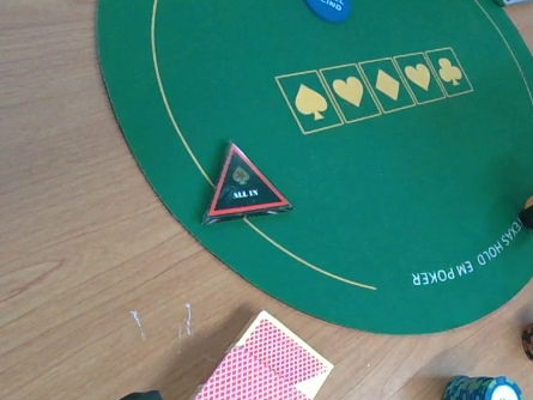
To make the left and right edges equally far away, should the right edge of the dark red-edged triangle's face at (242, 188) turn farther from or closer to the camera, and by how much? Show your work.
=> Normal (right, down, forward): (0.30, -0.37, -0.88)
Result: Turn it 16° closer to the camera.
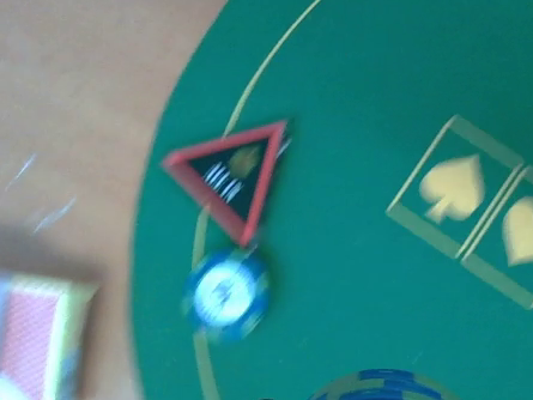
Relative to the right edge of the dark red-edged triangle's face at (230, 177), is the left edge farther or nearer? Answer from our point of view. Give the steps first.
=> Normal (right, down, forward): (-0.26, -0.15, -0.95)
Result: Farther.
